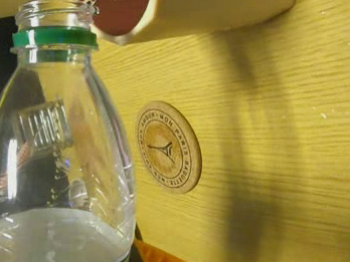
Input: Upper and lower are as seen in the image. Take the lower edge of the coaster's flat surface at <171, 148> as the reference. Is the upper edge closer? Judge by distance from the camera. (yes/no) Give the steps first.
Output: Normal (right, down, forward): (-0.79, 0.26, -0.55)
Result: yes
